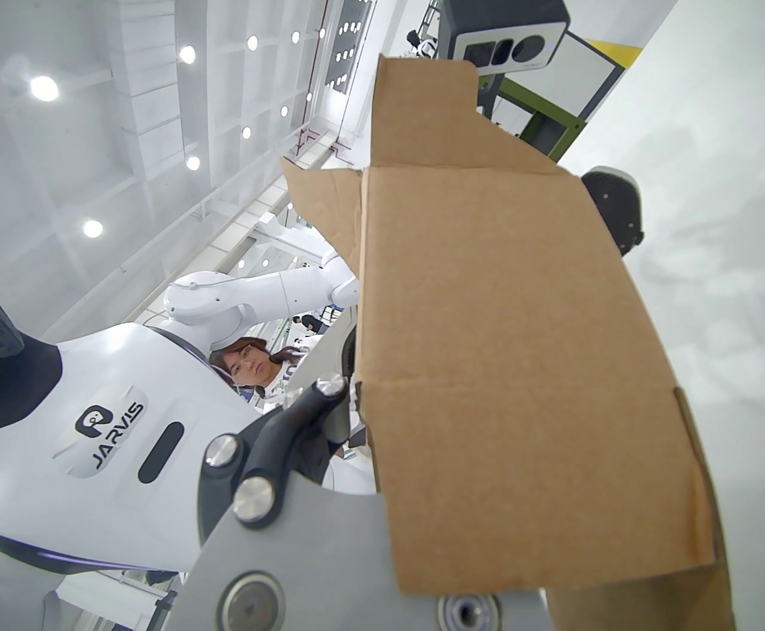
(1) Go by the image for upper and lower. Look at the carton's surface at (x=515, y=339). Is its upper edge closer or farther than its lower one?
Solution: farther
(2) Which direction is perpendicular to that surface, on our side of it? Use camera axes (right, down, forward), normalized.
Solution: [0.02, -0.46, -0.89]
